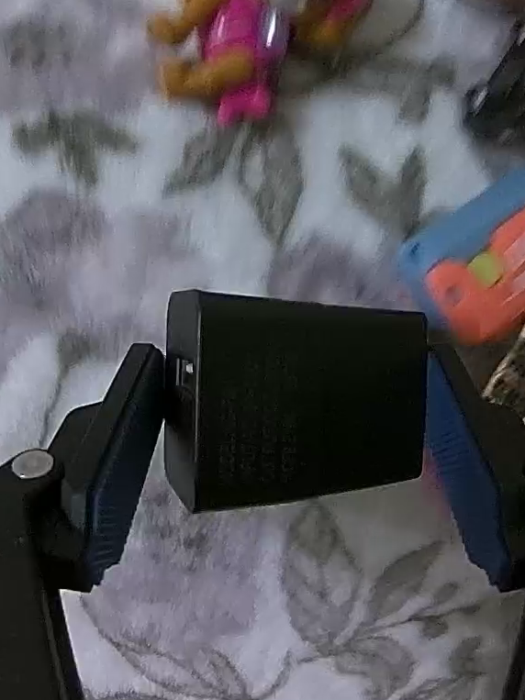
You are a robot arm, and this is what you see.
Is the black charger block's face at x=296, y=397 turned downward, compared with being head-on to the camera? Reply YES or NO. YES
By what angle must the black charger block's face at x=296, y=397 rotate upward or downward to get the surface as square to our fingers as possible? Turn it 25 degrees down
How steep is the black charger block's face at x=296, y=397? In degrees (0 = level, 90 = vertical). 8 degrees
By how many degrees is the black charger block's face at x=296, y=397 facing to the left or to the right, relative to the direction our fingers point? 19 degrees right
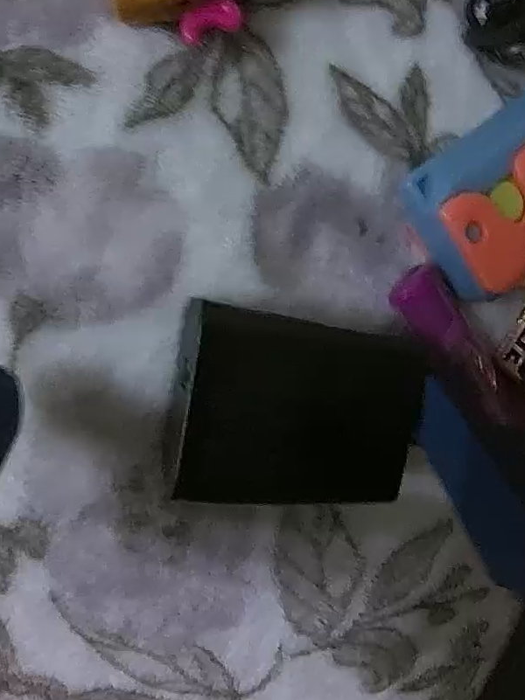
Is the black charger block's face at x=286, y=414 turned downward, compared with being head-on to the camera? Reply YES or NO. YES
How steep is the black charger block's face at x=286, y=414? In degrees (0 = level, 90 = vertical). 6 degrees
